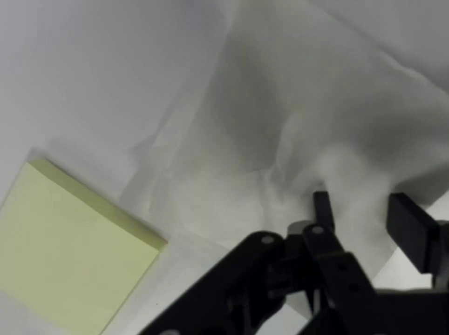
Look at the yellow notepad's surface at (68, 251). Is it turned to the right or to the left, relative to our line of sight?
left
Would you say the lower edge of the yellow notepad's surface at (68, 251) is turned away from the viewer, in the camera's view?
yes
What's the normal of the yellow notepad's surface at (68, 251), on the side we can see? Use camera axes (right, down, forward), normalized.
(-0.27, 0.28, -0.92)
